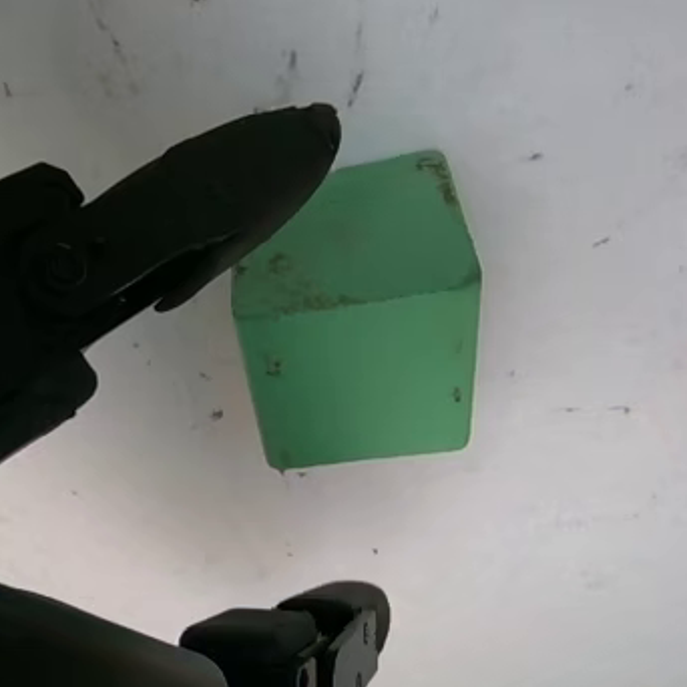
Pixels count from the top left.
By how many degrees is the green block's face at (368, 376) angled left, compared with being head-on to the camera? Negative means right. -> -8
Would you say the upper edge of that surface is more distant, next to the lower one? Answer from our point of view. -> no
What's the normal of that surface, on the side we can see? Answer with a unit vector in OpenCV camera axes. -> [0.09, 0.63, -0.77]
